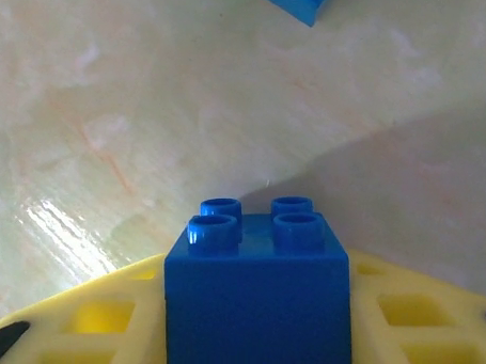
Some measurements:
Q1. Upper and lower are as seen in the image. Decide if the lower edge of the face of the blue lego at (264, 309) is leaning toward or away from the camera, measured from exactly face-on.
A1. away

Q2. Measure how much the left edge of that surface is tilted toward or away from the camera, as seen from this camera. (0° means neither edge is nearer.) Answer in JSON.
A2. {"direction": "none", "degrees": 0}

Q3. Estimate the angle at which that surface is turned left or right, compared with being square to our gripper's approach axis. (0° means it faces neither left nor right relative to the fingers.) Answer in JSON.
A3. {"direction": "left", "degrees": 1}

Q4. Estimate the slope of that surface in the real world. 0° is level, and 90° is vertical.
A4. 4 deg

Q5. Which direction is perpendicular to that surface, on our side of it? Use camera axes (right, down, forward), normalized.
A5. [-0.05, 0.17, -0.98]

